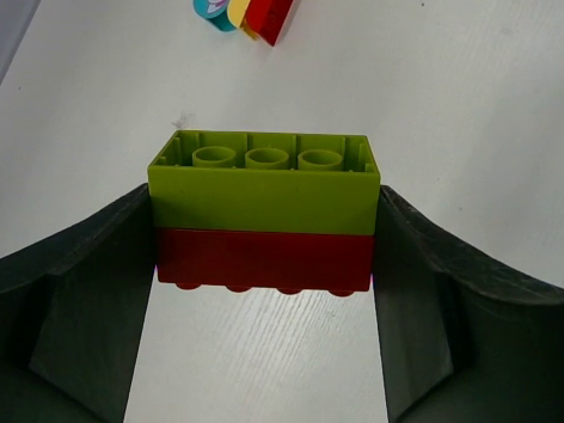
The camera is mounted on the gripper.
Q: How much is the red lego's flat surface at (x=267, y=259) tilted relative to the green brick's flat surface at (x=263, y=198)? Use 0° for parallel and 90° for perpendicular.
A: 2 degrees
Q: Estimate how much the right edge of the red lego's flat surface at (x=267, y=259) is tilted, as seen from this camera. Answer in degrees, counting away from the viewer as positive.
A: -7
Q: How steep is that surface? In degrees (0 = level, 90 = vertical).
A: 37 degrees
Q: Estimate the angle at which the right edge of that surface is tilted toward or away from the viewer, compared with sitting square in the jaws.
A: toward by 4 degrees
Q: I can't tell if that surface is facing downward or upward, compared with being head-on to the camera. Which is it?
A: down
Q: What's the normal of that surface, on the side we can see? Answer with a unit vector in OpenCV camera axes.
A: x=-0.07, y=0.49, z=-0.87
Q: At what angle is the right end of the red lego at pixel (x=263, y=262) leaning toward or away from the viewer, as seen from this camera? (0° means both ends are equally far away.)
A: toward by 6 degrees
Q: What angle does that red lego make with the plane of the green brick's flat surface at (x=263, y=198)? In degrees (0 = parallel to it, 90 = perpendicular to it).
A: 1 degree
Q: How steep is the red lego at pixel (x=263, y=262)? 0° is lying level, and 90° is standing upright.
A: 19 degrees
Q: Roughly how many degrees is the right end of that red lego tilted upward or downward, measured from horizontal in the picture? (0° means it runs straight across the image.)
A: down by 2 degrees
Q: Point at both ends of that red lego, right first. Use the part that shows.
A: (x=373, y=265) and (x=153, y=258)
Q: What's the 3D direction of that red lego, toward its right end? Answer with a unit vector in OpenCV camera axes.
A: x=1.00, y=0.02, z=-0.07
